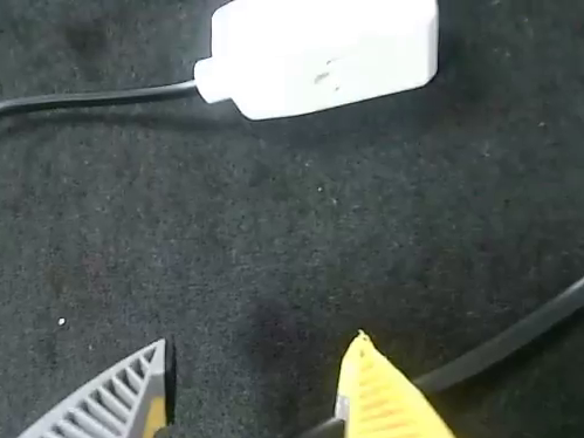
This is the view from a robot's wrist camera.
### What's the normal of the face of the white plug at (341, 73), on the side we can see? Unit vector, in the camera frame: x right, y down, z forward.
(0.15, 0.78, -0.60)

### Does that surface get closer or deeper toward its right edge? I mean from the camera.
deeper

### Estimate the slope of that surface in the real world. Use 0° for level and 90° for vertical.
66°

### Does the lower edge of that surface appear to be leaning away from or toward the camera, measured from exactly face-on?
away

